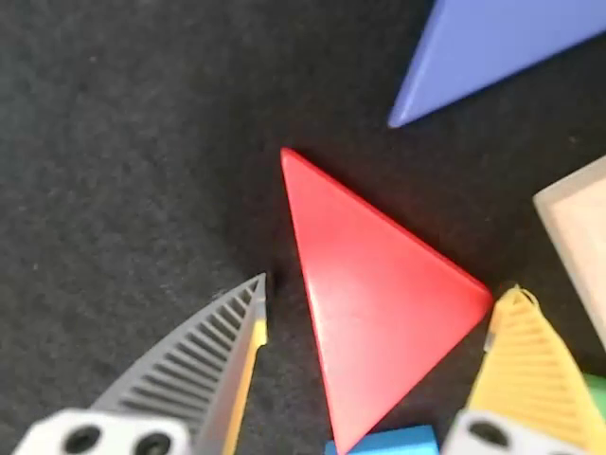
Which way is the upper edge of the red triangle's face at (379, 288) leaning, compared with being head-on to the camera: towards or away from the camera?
Towards the camera

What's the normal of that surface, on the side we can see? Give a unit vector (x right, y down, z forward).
x=0.05, y=0.30, z=-0.95

